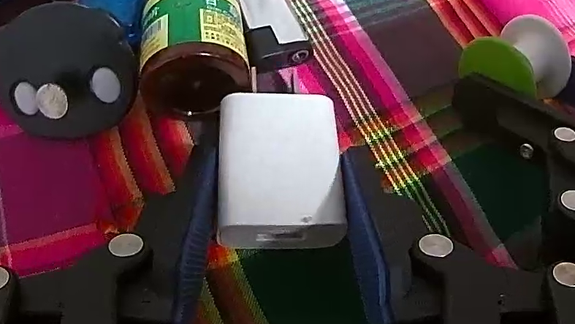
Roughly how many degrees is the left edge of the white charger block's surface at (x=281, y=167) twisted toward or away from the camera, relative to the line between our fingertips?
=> Toward the camera by 5°
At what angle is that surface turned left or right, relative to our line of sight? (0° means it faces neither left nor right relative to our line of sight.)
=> Right by 7°
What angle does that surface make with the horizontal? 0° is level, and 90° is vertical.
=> 4°
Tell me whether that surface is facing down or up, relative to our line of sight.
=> Up
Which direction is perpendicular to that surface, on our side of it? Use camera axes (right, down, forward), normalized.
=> (0.12, -0.36, -0.92)
